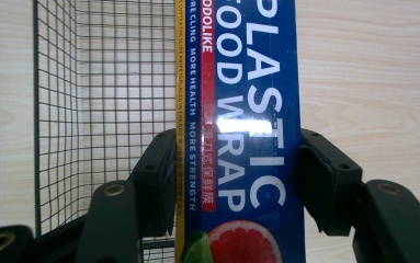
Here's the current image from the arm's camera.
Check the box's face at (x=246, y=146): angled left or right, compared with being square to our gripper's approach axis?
Right.
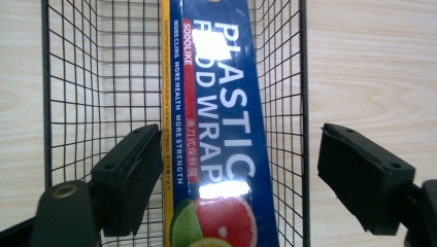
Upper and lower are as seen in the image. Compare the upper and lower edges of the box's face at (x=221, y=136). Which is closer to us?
Lower.
